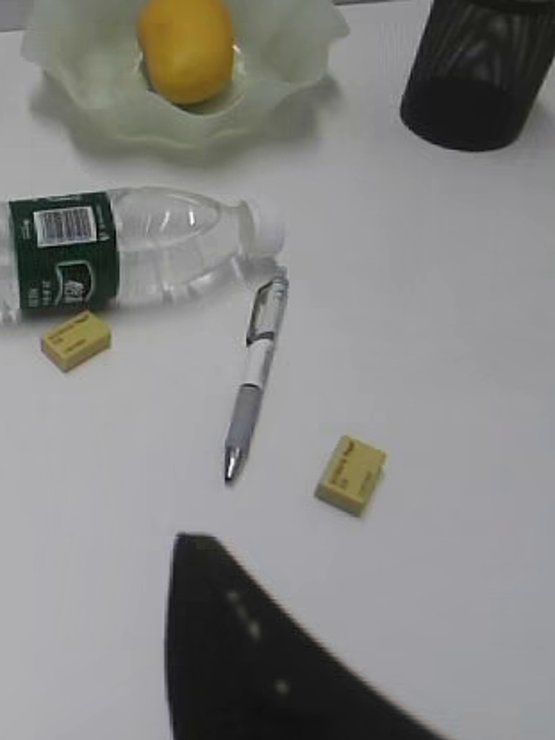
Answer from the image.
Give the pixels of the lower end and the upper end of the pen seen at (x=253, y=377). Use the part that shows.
(x=230, y=483) and (x=277, y=270)
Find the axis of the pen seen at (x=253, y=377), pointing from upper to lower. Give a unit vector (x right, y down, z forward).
x=-0.14, y=0.74, z=-0.66
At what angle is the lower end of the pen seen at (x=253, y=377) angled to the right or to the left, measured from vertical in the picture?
Left by 12°
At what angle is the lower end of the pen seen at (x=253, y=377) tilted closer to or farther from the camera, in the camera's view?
Closer by 41°
